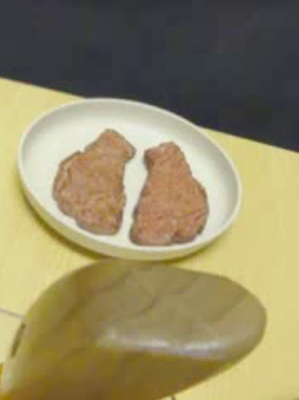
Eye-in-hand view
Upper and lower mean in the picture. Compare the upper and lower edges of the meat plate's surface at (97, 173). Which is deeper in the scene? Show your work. Normal (right, down, forward): (0.21, -0.70, -0.69)
Result: Upper
